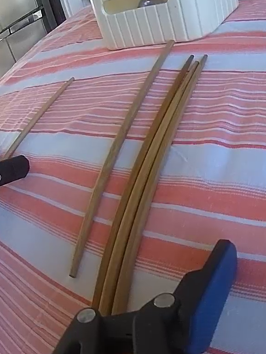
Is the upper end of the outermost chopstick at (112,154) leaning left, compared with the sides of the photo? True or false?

False

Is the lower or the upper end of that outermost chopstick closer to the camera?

Lower

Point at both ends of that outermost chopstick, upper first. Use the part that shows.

(173,41) and (74,277)

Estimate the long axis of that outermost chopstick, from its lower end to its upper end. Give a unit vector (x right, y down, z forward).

(0.29, -0.80, 0.52)

